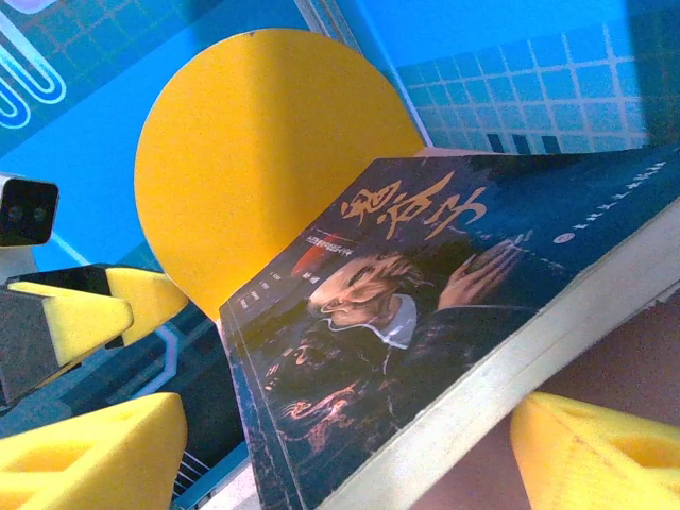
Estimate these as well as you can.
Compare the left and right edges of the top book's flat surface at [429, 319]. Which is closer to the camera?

The right edge.

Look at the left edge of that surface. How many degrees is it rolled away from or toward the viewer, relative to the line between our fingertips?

33 degrees away from the viewer.

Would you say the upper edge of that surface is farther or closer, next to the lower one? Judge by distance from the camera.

Farther.

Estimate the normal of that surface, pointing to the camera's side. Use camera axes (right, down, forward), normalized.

(-0.56, -0.76, -0.34)

